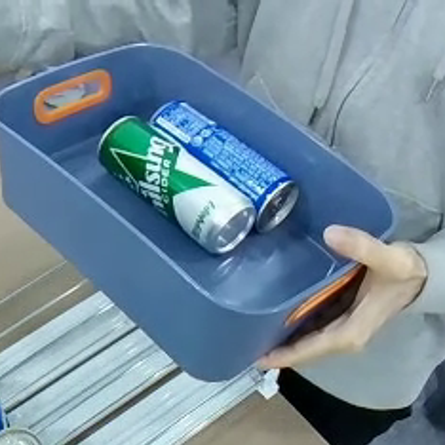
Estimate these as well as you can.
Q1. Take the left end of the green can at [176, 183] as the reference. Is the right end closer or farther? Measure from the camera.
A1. Closer.

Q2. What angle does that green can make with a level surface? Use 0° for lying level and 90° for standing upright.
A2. 1°.

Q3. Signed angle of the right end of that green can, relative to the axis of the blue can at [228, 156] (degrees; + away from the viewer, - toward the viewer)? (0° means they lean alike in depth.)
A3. -1

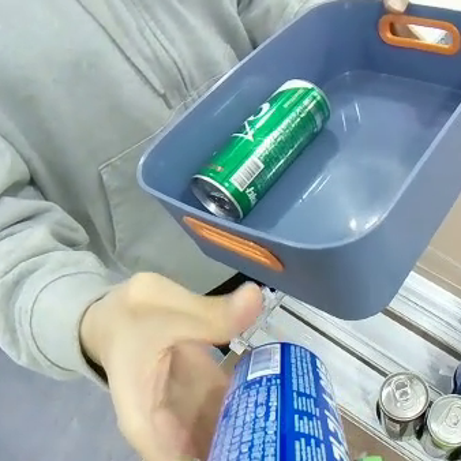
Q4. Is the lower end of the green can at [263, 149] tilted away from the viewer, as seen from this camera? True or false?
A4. False.

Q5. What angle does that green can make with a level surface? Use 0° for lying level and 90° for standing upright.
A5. 0°.

